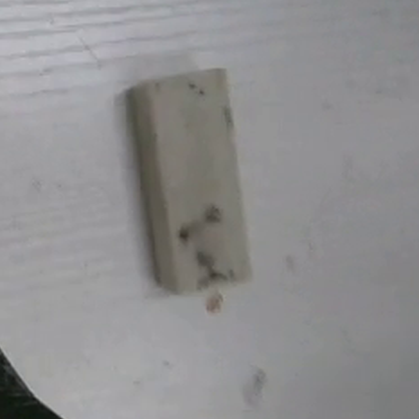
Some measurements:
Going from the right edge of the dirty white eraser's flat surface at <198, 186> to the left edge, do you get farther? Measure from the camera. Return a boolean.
False
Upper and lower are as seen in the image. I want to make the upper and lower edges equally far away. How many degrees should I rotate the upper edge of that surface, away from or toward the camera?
0 deg
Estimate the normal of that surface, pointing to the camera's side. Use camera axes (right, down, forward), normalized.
x=0.47, y=0.03, z=-0.88
